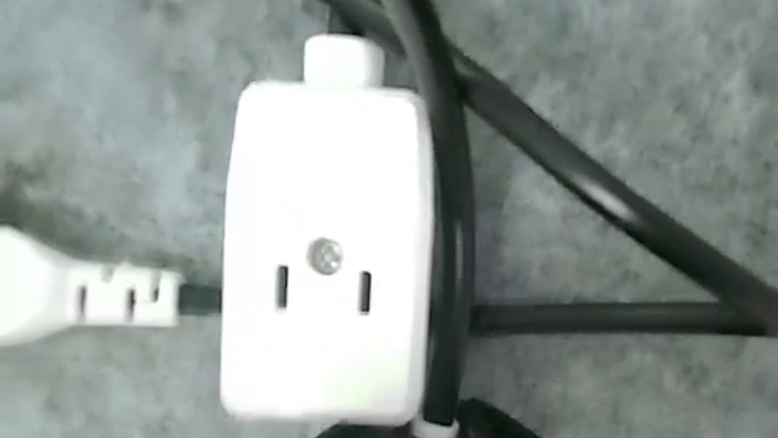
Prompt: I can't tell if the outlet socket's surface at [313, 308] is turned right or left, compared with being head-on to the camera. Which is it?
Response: Left.

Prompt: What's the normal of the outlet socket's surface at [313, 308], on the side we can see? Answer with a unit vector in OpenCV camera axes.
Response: x=-0.13, y=0.01, z=-0.99

